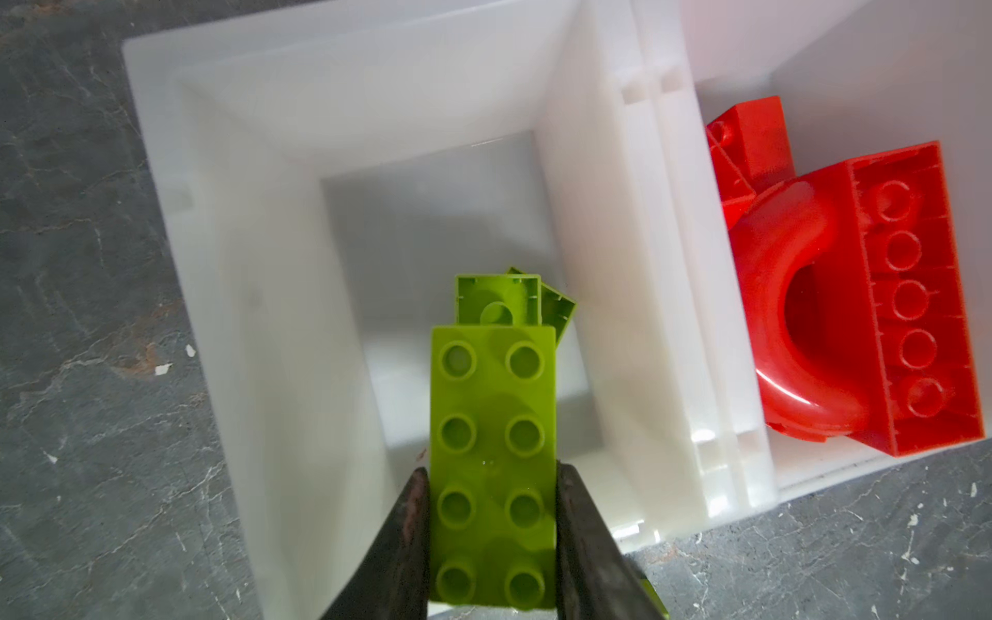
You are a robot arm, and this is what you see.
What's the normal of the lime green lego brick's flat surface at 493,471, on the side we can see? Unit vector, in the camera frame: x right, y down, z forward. x=-0.07, y=-0.08, z=-0.99
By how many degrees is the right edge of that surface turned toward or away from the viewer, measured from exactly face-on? toward by 5°
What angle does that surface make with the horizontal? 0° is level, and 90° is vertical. 10°
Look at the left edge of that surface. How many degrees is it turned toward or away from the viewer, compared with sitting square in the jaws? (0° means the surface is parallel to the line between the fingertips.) away by 5°
